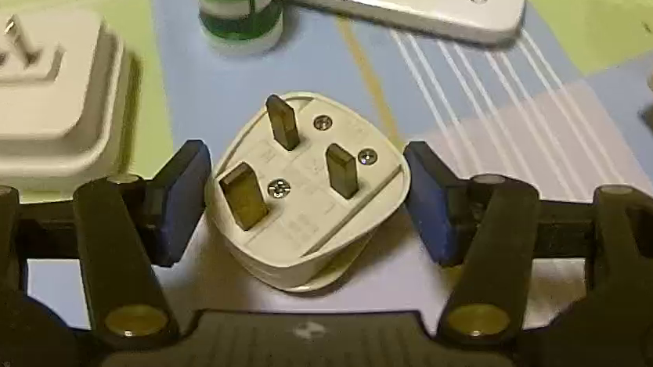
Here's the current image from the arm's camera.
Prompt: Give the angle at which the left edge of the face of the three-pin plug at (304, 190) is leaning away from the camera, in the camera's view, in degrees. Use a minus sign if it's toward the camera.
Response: 4

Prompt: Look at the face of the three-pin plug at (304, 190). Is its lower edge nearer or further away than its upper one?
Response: Nearer.

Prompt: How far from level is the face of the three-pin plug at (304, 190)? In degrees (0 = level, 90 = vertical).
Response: 2°.

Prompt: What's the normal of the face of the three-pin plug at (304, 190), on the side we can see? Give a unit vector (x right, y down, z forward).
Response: x=-0.03, y=-0.43, z=-0.90

